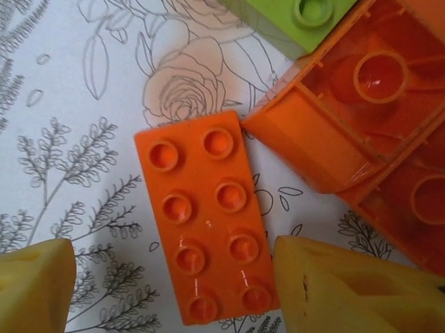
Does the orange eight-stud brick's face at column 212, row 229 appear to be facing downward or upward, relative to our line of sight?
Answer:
down
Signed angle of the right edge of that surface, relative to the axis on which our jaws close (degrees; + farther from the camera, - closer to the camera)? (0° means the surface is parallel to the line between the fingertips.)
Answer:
-2
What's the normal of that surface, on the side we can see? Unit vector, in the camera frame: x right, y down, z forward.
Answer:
[0.11, 0.21, -0.97]
